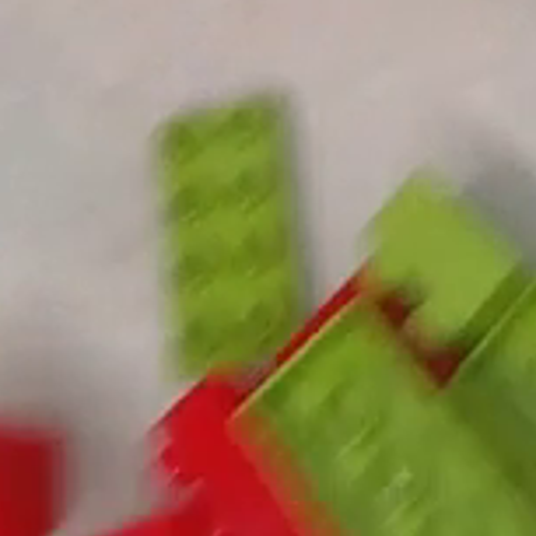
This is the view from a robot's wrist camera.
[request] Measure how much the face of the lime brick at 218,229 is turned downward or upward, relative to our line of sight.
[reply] 17 deg upward.
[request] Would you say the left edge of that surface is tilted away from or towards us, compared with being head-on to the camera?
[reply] Away from us.
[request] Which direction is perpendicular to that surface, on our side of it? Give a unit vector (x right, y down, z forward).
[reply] (-0.35, -0.24, -0.91)
